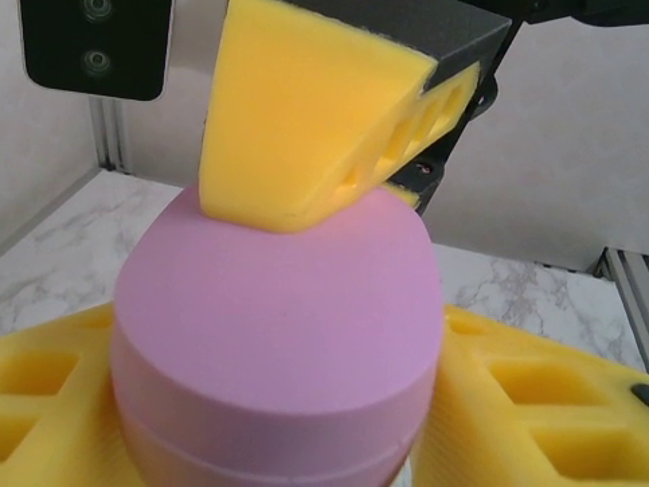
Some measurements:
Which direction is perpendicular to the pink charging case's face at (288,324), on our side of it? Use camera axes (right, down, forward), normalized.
(0.13, -0.83, -0.54)
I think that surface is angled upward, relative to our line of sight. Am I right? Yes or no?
Yes
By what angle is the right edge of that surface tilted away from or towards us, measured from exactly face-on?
Away by 8 degrees
